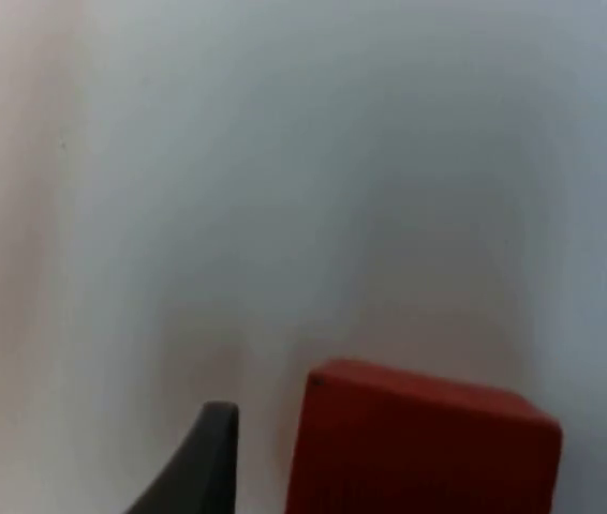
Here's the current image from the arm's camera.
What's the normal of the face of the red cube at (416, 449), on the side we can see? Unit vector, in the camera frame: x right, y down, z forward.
x=-0.15, y=-0.12, z=-0.98
